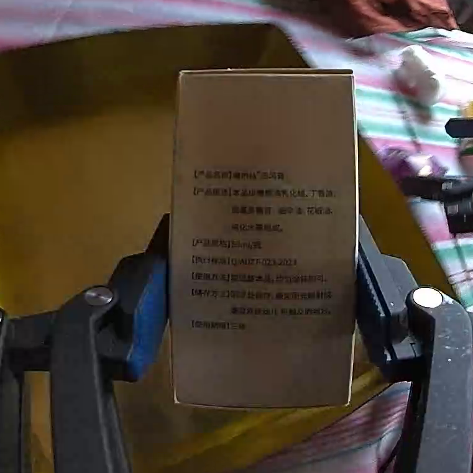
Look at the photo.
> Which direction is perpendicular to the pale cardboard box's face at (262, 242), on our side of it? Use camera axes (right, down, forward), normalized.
(-0.08, 0.06, -1.00)
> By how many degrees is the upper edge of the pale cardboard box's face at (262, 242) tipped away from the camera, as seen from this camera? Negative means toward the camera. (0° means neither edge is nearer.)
-4
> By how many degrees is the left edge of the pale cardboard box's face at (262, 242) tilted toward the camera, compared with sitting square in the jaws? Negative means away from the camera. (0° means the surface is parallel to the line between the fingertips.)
-2
